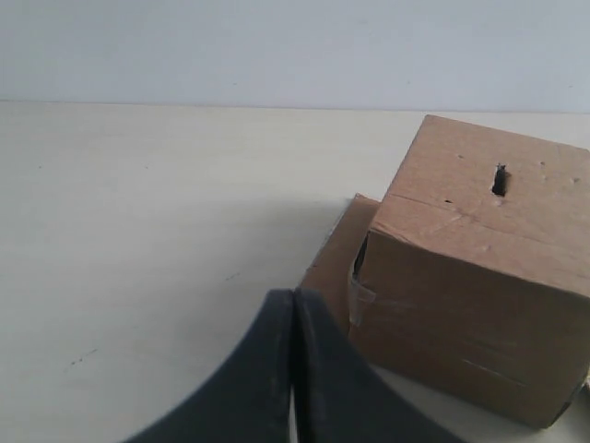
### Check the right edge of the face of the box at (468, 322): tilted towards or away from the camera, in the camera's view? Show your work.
Normal (right, down, forward): (-0.38, 0.55, -0.75)
Result: towards the camera

